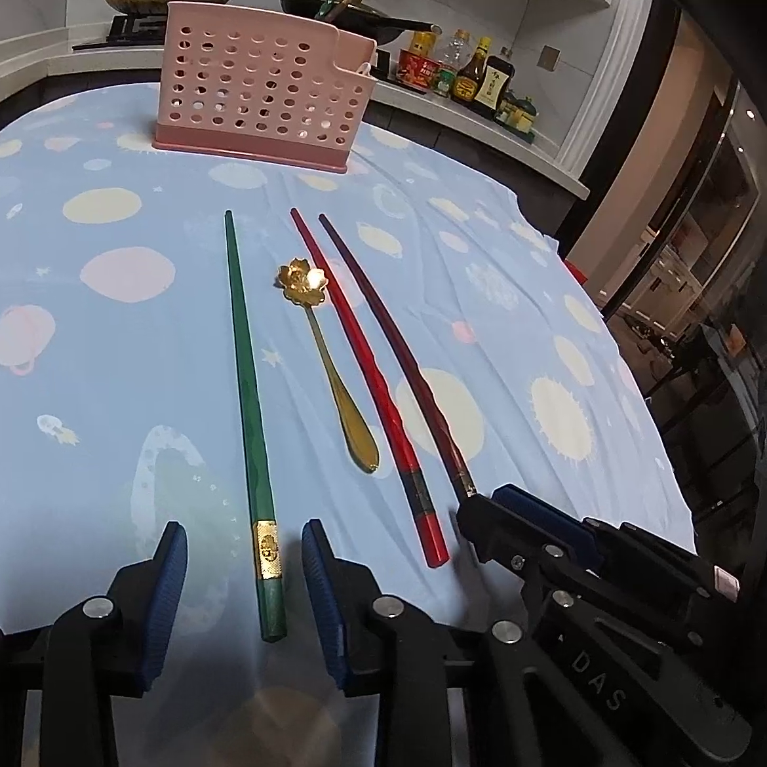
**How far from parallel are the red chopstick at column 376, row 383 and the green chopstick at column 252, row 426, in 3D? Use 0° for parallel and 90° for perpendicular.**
4°.

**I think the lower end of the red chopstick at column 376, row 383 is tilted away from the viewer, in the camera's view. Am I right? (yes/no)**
No.

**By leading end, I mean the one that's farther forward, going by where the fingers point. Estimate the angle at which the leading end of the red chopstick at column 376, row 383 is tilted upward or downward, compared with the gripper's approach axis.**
Upward by 44°.

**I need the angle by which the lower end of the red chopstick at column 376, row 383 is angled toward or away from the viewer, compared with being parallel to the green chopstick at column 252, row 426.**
Away from the viewer by 2°.

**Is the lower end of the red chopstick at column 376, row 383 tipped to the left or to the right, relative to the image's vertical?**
To the right.

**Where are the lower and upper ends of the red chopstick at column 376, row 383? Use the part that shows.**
column 439, row 566 and column 292, row 208

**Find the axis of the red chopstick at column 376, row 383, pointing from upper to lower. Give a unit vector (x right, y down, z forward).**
(0.34, 0.80, -0.50)

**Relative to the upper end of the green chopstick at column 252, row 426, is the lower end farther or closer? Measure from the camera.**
Closer.

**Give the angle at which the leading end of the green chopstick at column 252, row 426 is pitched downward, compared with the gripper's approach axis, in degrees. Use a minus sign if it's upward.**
-43

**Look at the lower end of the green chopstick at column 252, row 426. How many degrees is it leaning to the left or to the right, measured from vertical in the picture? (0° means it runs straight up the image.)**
To the right by 6°.

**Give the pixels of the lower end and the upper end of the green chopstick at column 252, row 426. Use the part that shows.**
column 276, row 641 and column 227, row 211

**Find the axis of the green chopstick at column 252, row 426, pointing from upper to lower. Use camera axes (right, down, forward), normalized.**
(0.27, 0.80, -0.54)

